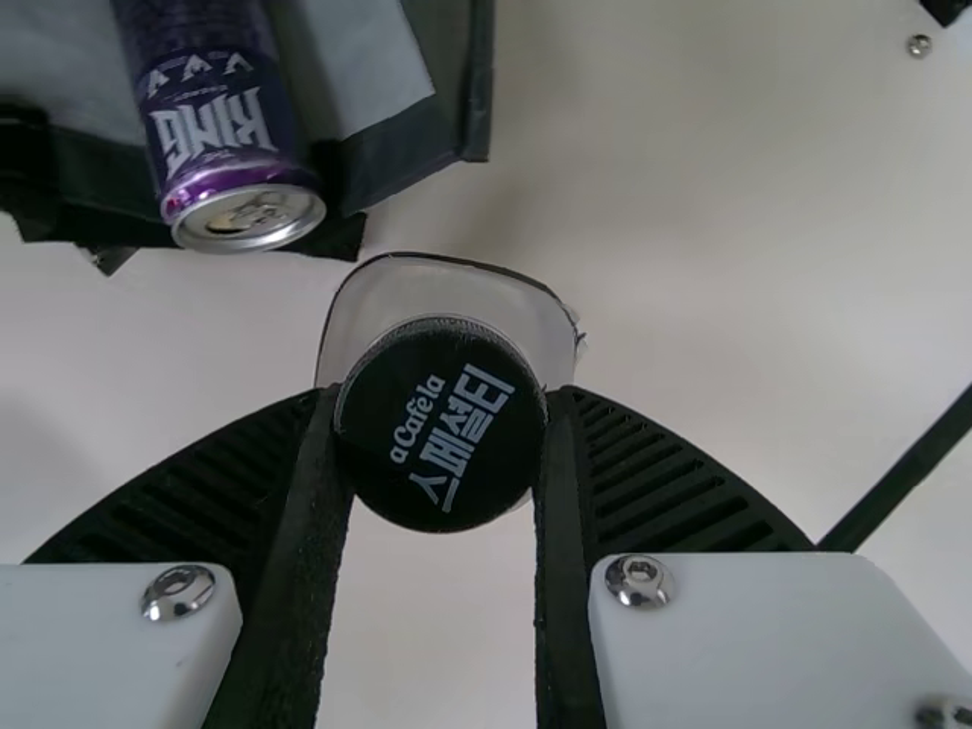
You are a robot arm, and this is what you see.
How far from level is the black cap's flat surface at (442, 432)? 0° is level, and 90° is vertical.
13°.
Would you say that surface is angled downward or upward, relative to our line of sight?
Down.
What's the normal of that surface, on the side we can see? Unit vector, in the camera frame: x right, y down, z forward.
(-0.01, 0.23, -0.97)
